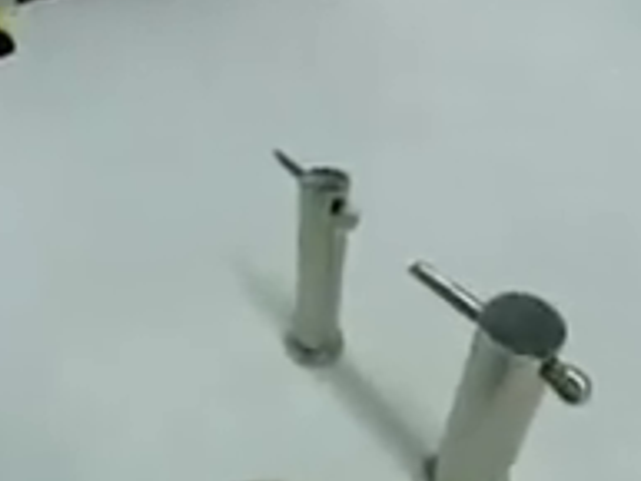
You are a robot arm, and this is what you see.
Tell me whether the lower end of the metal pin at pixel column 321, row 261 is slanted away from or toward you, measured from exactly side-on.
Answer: Away
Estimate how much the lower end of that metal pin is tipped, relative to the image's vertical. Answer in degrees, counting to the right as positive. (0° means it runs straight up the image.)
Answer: -6
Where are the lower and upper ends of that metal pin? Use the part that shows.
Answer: column 310, row 363 and column 330, row 158
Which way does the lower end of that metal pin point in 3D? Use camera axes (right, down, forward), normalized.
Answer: [-0.07, 0.78, 0.62]
